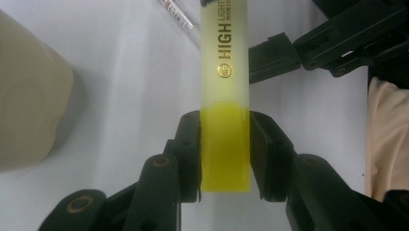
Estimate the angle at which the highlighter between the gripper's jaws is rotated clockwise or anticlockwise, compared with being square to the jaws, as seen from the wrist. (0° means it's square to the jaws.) 2° anticlockwise
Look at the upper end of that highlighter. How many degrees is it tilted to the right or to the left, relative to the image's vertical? 3° left
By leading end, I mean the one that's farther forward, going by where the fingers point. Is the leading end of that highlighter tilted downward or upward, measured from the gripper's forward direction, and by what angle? 66° up
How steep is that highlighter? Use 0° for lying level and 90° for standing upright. 3°
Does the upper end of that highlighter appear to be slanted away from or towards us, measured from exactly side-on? away
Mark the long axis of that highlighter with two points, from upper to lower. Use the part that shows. [221, 0] and [229, 192]
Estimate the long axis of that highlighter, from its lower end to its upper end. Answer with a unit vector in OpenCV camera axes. [-0.03, -0.99, 0.10]
